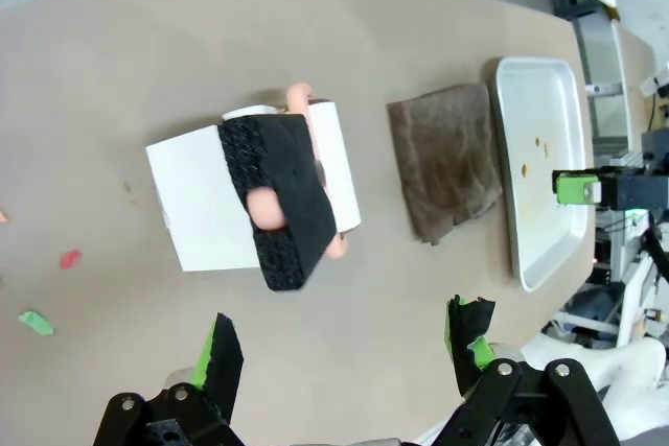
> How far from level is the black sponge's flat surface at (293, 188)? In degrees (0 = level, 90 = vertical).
46 deg
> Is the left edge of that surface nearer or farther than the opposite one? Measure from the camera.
nearer
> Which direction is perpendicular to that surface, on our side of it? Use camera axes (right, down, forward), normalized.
[0.95, -0.21, -0.24]
